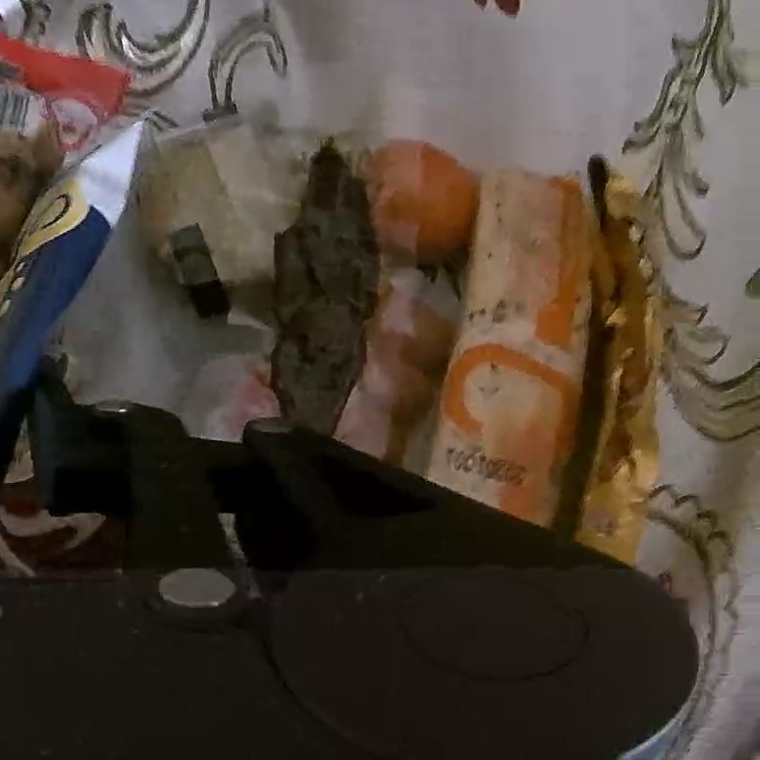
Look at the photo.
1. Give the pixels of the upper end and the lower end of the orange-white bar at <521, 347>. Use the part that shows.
<539, 170> and <482, 520>
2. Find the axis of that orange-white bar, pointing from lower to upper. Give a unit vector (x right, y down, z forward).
[0.25, -0.87, 0.43]
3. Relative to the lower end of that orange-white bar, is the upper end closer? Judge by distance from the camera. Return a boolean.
False
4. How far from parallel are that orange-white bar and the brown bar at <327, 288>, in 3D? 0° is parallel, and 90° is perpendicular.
18 degrees
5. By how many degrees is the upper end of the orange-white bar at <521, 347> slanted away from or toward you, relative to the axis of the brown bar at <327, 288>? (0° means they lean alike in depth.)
16 degrees away from me
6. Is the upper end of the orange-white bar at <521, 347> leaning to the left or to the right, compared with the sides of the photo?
To the right
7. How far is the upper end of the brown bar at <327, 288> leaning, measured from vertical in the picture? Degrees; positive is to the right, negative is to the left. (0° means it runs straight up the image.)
5
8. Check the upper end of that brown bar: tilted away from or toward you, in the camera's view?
Away from me
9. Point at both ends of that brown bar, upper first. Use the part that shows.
<335, 141> and <310, 433>
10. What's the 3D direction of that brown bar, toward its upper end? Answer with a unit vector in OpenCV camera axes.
[0.08, -0.98, 0.19]
